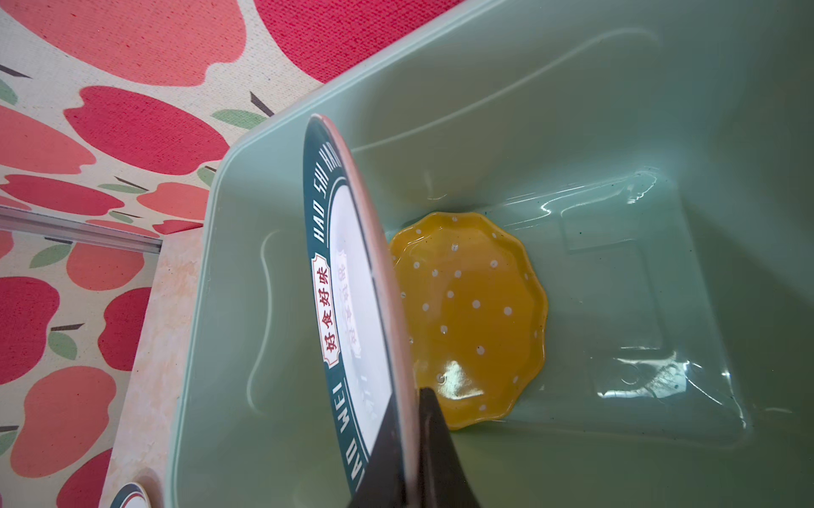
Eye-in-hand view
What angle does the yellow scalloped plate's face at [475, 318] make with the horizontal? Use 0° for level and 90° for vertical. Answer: 1°
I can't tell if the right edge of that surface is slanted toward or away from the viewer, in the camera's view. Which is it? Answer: toward
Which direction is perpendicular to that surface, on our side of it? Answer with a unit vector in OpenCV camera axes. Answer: x=-0.47, y=-0.20, z=-0.86
